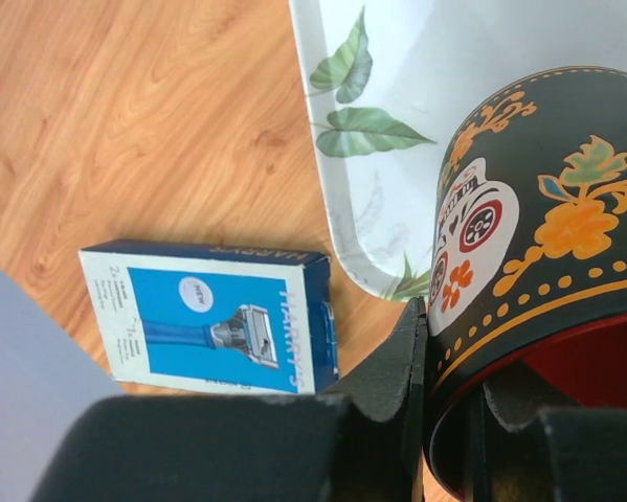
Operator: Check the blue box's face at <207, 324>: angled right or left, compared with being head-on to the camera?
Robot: Left.
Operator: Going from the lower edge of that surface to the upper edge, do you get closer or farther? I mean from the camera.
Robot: Closer.
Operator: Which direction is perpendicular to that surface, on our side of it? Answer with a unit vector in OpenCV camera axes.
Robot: (-0.47, 0.28, -0.83)
